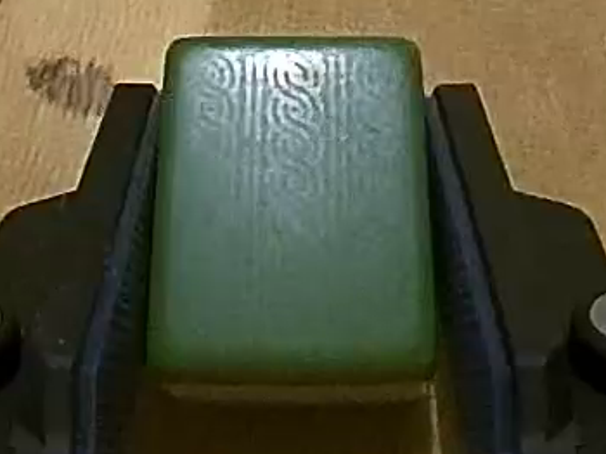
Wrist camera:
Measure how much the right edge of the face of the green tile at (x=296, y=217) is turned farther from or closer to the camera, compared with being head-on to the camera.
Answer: Closer to the camera by 4 deg.
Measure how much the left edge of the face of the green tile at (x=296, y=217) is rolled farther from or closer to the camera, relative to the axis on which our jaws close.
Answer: Farther from the camera by 4 deg.
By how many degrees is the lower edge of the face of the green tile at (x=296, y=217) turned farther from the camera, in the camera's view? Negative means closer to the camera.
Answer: -21
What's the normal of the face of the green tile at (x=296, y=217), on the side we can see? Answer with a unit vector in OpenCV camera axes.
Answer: x=-0.06, y=-0.35, z=-0.94
